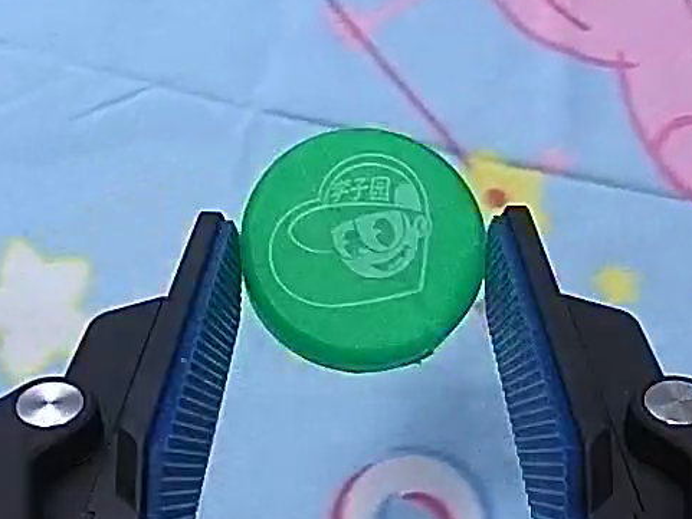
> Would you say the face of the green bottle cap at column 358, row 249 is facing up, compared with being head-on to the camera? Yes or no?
yes
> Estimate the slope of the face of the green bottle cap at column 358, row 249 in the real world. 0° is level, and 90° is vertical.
11 deg
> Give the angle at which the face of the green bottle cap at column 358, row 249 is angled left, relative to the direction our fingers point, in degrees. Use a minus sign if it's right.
-6
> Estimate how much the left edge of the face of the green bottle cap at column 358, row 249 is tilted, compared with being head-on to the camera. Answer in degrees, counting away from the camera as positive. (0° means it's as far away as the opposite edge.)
-5
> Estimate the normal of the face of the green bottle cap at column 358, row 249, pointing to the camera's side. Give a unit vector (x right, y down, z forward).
(0.07, -0.25, -0.97)
